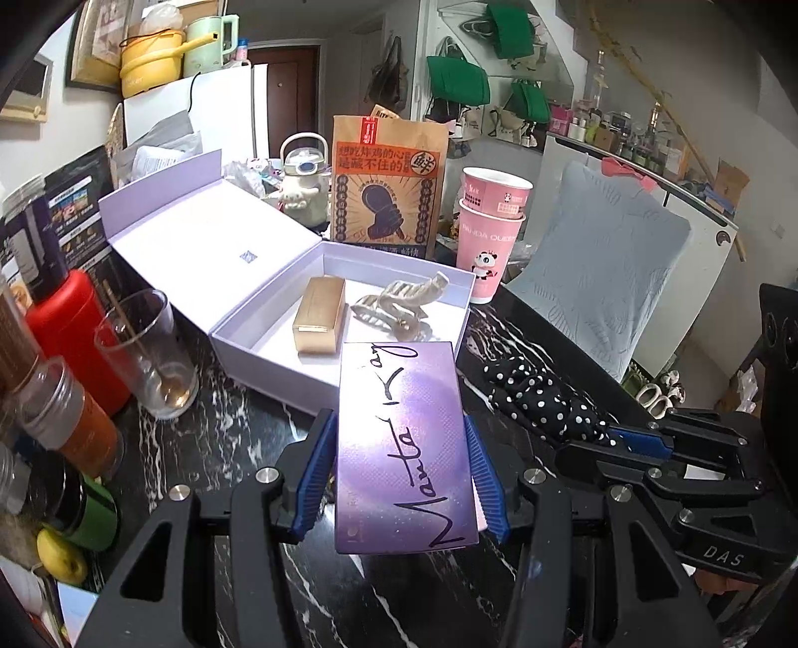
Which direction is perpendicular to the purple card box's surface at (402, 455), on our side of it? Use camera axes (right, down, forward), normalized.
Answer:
x=0.08, y=-0.63, z=-0.77
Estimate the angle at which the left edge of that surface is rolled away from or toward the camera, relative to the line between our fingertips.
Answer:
Toward by 3 degrees
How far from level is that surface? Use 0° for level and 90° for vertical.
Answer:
11 degrees
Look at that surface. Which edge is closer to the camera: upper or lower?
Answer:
Lower
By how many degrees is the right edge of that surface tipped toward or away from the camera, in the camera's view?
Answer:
Away by 5 degrees
